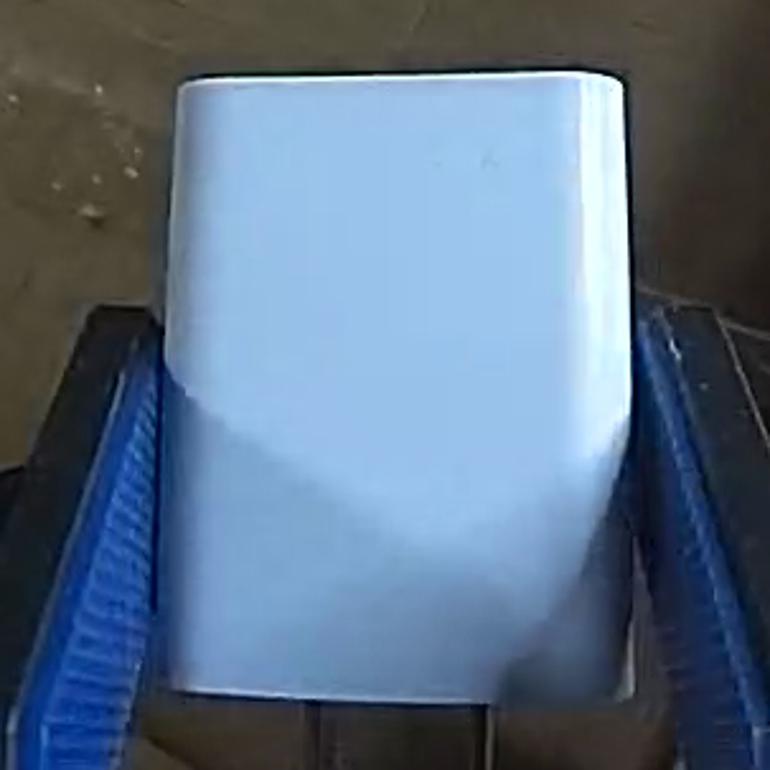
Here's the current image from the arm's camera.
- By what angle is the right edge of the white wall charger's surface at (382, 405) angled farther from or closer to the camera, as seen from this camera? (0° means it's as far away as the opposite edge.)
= closer to the camera by 6 degrees
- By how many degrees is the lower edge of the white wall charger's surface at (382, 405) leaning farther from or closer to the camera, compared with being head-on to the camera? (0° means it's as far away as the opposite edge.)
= closer to the camera by 3 degrees
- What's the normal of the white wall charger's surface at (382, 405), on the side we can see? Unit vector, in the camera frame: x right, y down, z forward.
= x=-0.10, y=-0.06, z=-0.99
